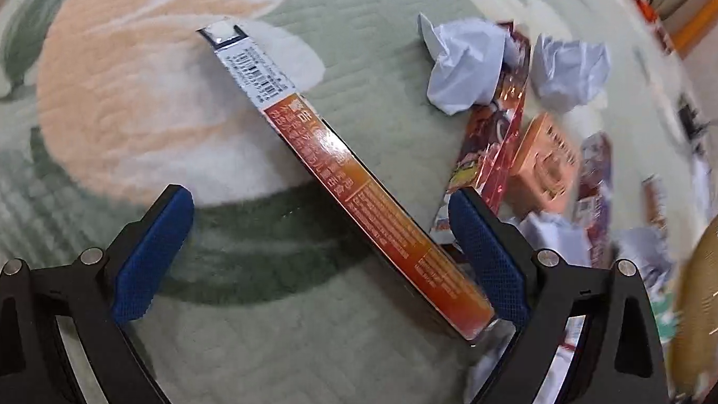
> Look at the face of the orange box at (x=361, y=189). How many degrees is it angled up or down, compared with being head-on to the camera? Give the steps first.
Normal (right, down, forward): (0.28, -0.20, -0.94)
Result: 14 degrees up
